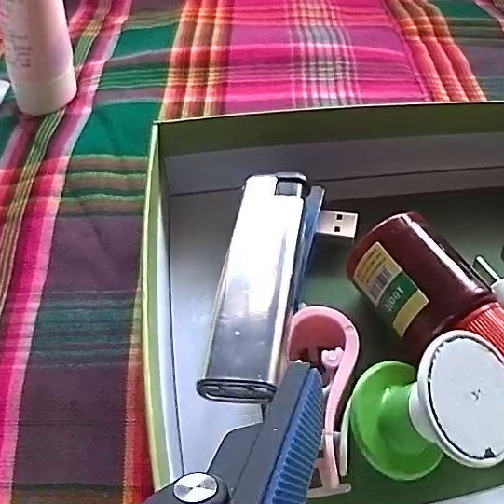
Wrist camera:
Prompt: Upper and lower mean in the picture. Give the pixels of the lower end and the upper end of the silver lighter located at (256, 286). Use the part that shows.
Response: (236, 404) and (280, 169)

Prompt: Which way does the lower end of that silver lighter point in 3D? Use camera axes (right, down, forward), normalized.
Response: x=-0.17, y=0.76, z=-0.63

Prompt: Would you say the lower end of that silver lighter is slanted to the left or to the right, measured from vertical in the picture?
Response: to the left

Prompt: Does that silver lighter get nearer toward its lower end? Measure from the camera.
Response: yes

